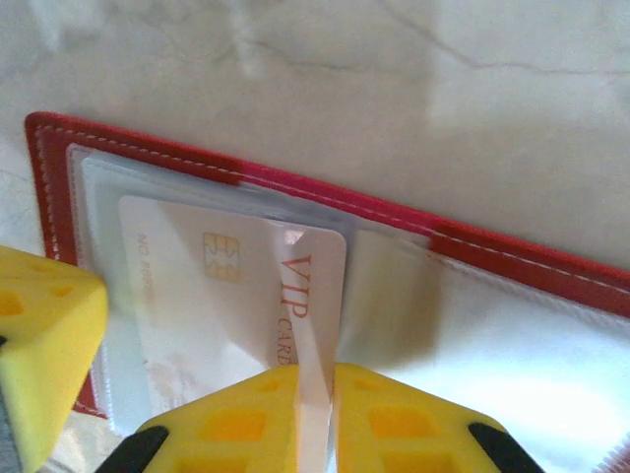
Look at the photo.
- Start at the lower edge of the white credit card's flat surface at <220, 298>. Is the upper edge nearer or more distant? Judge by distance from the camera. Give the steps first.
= Normal (right, down, forward): (-0.29, 0.34, -0.90)
Result: nearer
